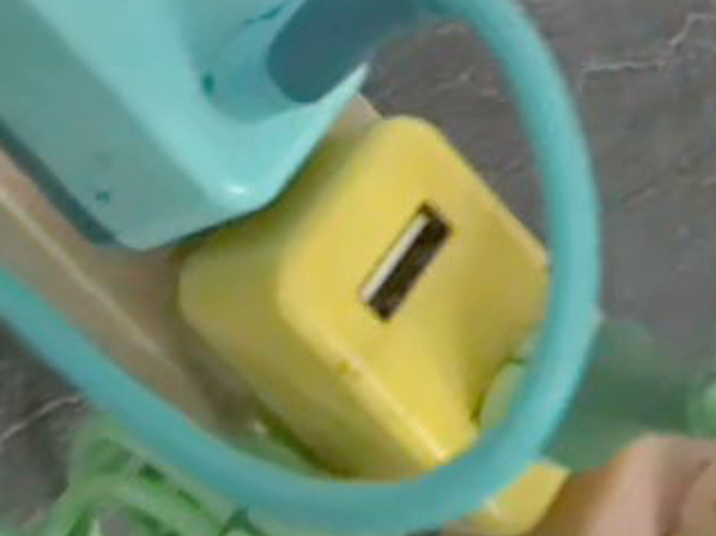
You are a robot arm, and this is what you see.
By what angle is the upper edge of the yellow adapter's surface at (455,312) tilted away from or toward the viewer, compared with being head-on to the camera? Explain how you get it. Normal (right, down, forward): [0.40, -0.02, -0.92]
Result: 0°
